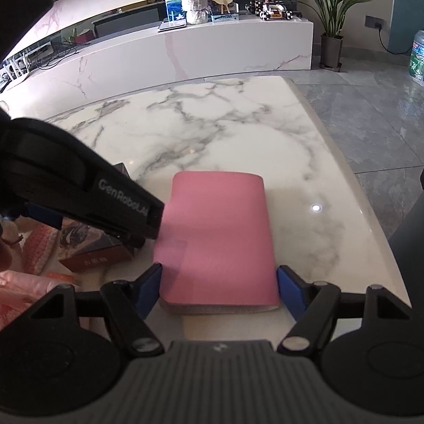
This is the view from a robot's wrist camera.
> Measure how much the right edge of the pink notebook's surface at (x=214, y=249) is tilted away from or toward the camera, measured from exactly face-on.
2° toward
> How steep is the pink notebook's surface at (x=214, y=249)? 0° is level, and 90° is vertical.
4°
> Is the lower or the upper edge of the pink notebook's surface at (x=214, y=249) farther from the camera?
upper
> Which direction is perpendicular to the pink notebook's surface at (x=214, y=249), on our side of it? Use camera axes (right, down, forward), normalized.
[-0.04, -0.59, -0.81]
